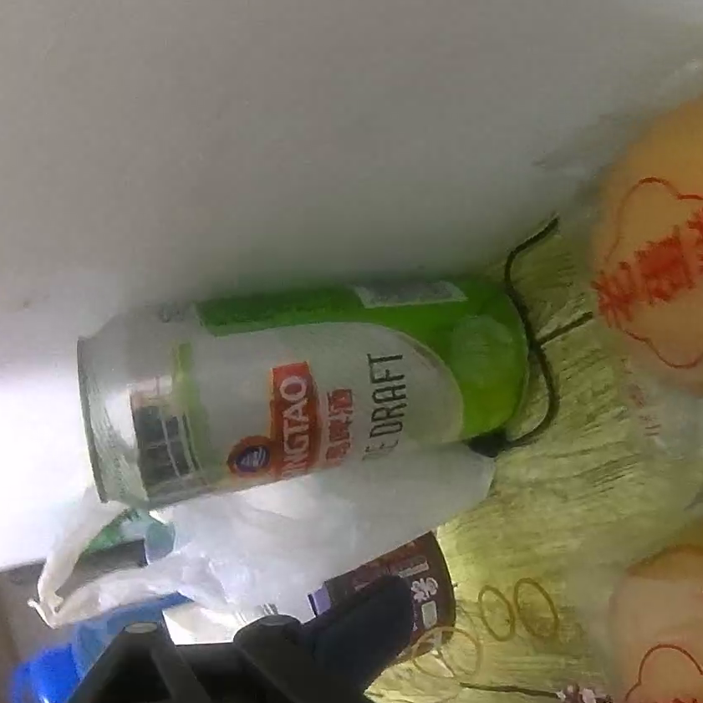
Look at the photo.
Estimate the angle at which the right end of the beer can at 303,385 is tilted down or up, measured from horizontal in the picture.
10 deg up
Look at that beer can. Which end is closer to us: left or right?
Left
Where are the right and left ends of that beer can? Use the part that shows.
528,349 and 85,429
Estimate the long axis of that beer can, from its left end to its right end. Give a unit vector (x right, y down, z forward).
x=0.93, y=-0.12, z=0.36
